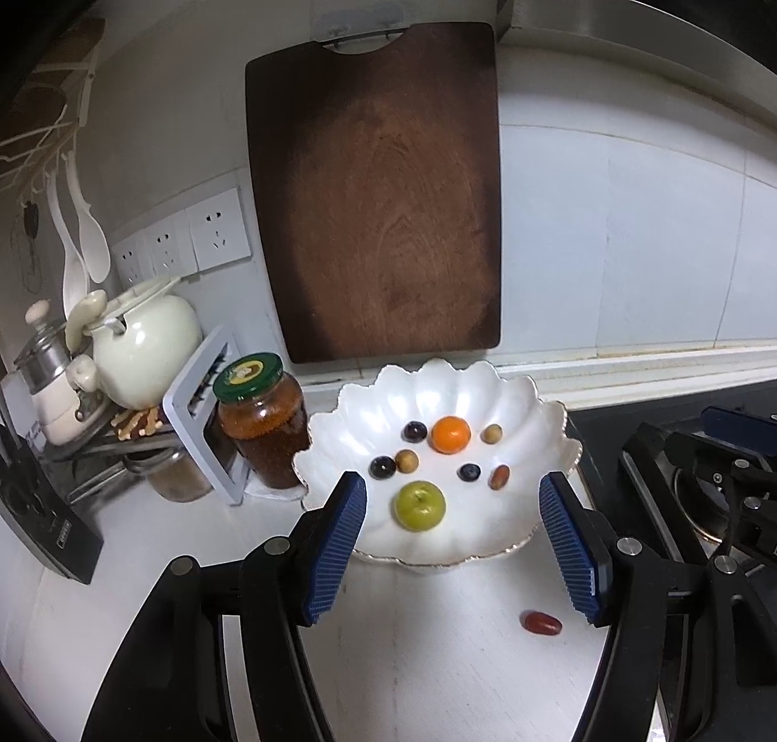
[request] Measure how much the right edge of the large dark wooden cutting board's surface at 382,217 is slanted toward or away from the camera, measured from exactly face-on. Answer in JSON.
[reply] {"direction": "toward", "degrees": 7}
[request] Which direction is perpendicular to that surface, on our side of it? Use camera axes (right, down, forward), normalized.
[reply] [-0.09, 0.53, -0.84]
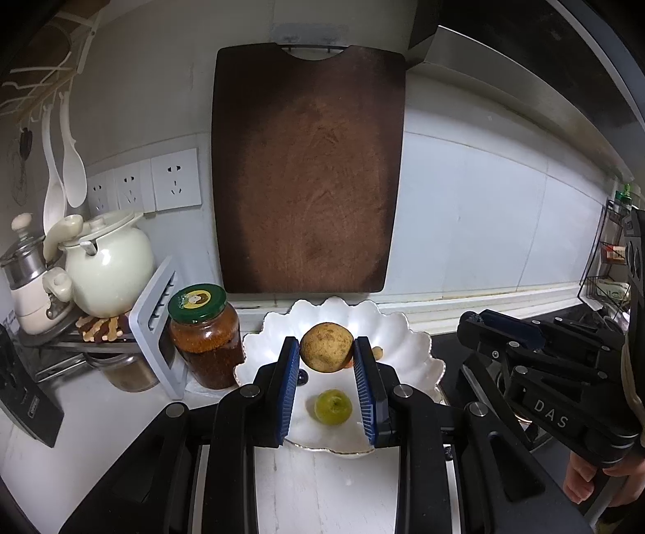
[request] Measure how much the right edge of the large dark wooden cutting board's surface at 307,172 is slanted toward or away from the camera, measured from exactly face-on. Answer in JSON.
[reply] {"direction": "away", "degrees": 2}
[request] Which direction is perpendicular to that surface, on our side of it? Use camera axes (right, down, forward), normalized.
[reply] [0.09, 0.44, -0.89]
